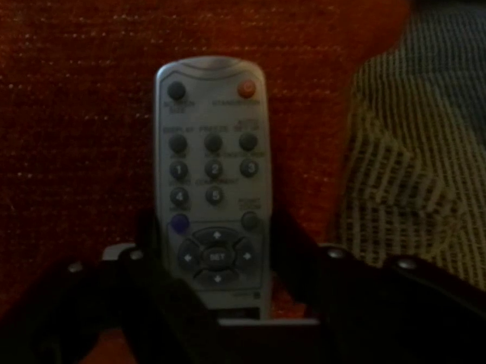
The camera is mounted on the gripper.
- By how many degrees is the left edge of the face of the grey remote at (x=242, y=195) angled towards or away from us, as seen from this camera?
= 15° towards
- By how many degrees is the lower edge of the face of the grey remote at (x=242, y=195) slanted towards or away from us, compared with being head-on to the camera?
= 0°
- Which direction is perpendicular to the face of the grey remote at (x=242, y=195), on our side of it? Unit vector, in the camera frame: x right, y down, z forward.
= [0.26, -0.02, -0.97]
